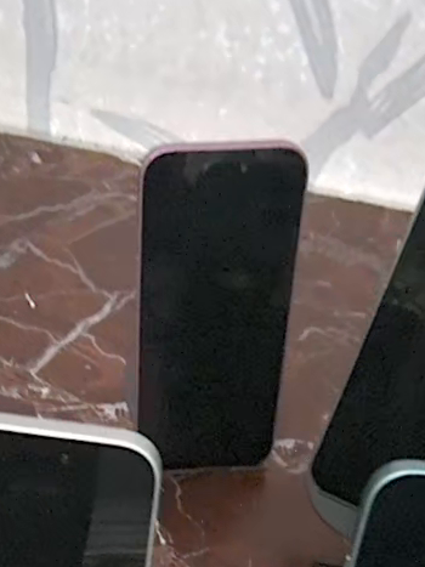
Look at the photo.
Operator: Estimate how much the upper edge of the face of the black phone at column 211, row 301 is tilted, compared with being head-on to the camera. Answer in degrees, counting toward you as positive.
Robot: 23
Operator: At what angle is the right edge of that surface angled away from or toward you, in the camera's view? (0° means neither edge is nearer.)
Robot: 11 degrees away from me.
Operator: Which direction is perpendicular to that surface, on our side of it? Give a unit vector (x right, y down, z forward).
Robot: x=0.18, y=0.36, z=-0.92
